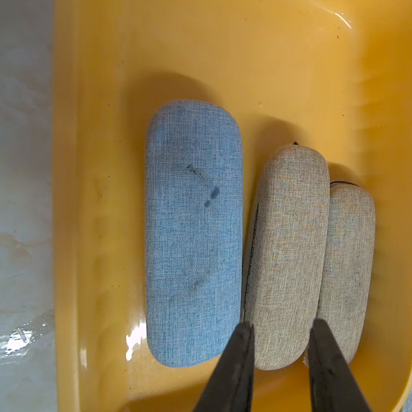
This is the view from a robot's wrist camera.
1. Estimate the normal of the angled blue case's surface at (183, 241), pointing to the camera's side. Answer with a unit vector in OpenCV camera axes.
x=0.13, y=0.12, z=-0.98
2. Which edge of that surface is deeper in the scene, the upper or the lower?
The lower edge
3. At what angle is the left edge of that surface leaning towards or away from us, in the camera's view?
3 degrees towards us
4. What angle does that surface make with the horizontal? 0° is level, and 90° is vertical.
10 degrees
